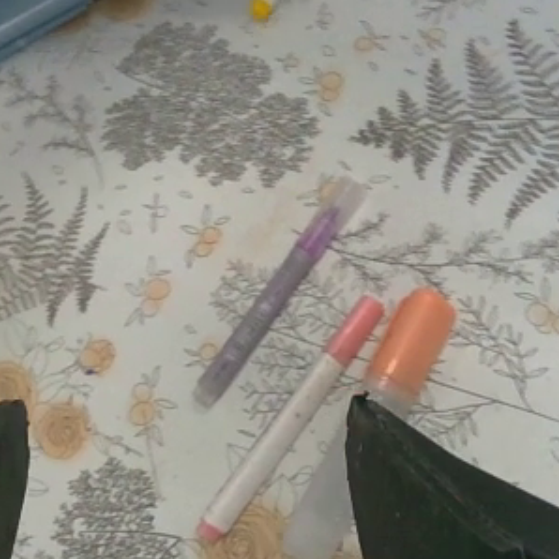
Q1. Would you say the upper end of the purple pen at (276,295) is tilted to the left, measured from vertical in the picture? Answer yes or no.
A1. no

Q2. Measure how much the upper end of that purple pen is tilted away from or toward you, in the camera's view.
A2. 7 degrees away

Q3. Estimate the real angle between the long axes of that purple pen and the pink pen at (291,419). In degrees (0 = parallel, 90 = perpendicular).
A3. 1 degree

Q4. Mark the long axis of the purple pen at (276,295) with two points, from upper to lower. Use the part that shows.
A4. (356,184) and (198,403)

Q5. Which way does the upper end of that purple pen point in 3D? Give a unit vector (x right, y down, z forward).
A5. [0.58, -0.80, 0.14]

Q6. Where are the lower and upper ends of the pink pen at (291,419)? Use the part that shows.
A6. (203,539) and (378,301)

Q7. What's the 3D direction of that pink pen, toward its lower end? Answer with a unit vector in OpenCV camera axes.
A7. [-0.59, 0.80, -0.14]

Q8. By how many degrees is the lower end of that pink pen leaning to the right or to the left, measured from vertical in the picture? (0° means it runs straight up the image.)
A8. 36 degrees left

